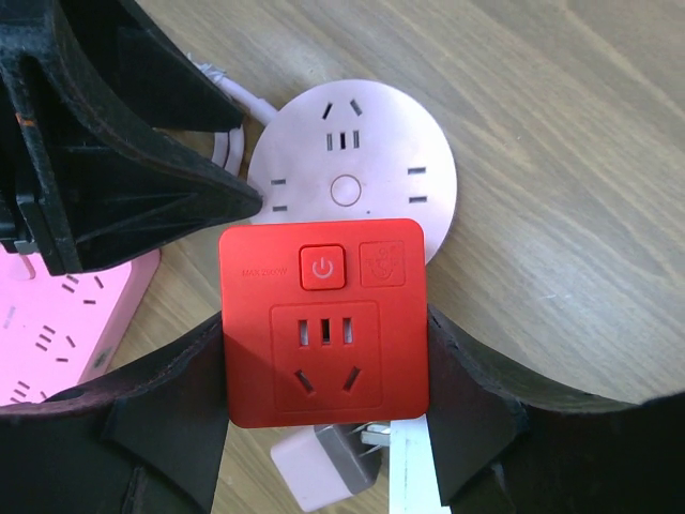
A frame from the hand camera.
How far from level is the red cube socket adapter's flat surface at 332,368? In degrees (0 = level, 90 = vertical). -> 17°
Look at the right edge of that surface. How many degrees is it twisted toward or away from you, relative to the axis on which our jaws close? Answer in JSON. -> {"direction": "away", "degrees": 2}
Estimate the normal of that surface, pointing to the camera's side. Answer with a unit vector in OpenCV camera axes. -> (0.02, -0.01, -1.00)
